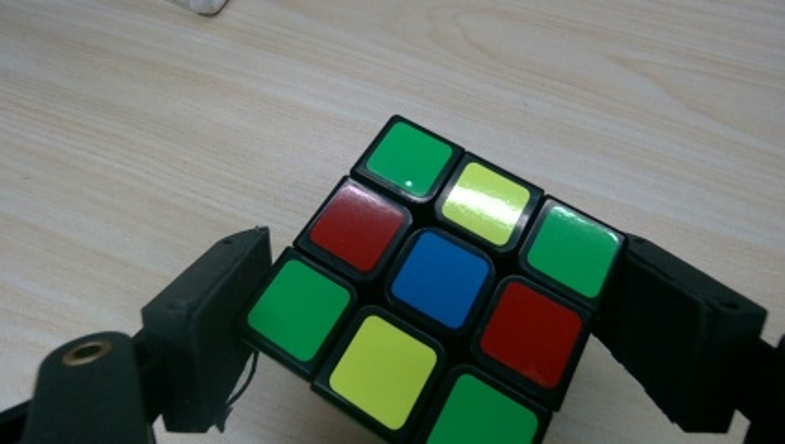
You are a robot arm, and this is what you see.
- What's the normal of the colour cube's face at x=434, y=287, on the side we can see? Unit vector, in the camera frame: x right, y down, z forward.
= x=0.01, y=-0.39, z=-0.92
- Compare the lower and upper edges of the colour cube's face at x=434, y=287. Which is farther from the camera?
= upper
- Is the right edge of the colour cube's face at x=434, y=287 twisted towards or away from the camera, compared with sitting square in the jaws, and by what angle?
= 0°
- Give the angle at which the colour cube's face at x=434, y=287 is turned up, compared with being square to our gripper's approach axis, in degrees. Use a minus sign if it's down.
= 41
